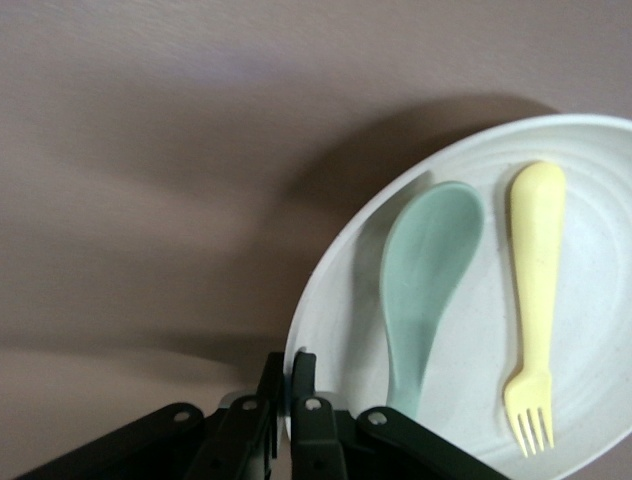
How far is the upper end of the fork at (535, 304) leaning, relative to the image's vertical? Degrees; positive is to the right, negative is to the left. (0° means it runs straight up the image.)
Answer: 2
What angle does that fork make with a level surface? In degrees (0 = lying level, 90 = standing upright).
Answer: 0 degrees
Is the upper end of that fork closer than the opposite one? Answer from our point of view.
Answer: Yes
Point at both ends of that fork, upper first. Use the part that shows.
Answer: (540, 162) and (528, 457)
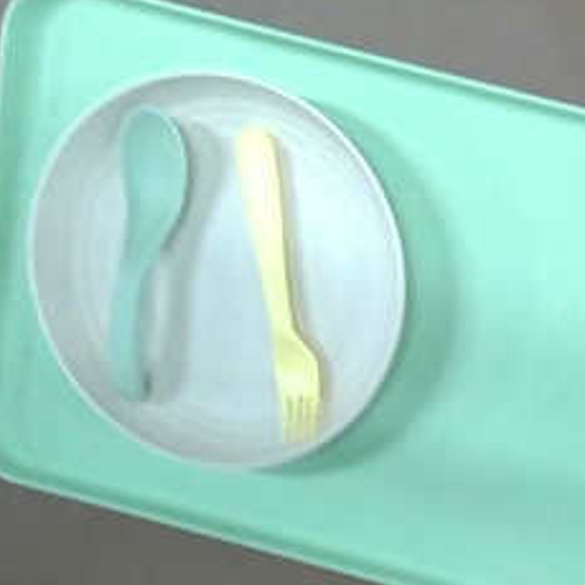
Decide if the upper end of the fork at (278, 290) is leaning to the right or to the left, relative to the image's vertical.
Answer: To the left
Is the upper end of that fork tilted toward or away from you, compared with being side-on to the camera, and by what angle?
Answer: 8 degrees away from me
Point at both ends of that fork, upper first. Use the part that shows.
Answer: (247, 128) and (308, 441)
